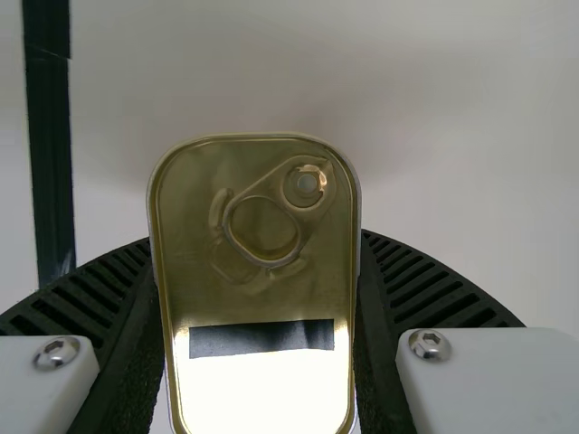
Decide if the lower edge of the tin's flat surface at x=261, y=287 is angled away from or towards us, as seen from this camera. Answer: Away
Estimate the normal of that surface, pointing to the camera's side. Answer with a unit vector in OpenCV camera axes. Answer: x=0.06, y=0.11, z=-0.99
